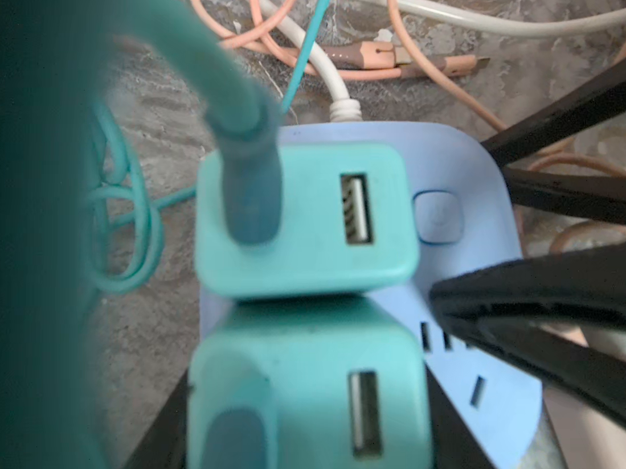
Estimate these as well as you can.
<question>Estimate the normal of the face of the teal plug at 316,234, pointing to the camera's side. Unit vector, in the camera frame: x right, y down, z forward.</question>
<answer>(0.07, -0.10, -0.99)</answer>
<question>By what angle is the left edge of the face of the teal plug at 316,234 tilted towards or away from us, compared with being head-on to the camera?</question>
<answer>Towards us by 5 deg.</answer>
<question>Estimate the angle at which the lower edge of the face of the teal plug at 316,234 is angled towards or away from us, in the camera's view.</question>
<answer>Towards us by 6 deg.</answer>
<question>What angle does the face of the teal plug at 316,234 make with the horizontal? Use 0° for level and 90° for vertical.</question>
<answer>3 deg.</answer>
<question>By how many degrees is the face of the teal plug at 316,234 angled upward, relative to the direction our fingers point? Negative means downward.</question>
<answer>45</answer>
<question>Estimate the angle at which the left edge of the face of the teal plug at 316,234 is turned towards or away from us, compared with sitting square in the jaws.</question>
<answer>Towards us by 3 deg.</answer>
